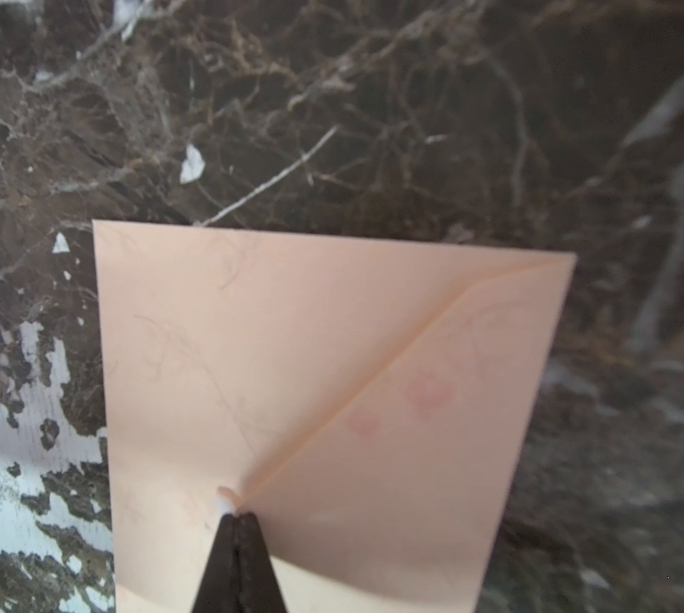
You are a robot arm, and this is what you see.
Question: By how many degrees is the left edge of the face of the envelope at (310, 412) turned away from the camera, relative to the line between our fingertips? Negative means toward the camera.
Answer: 22

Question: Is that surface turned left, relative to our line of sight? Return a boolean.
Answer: True

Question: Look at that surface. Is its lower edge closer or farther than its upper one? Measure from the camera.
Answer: Farther.

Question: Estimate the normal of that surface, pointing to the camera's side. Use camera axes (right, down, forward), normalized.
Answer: (-0.09, 0.22, -0.97)

